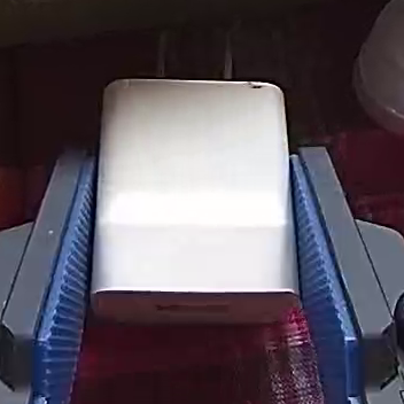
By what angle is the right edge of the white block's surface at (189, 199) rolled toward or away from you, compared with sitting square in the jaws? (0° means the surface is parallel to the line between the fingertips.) 2° away
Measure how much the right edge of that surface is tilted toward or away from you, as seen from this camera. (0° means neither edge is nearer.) 3° away
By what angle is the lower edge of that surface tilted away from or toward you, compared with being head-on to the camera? 21° toward
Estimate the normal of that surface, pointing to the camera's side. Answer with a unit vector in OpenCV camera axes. x=0.07, y=-0.36, z=-0.93
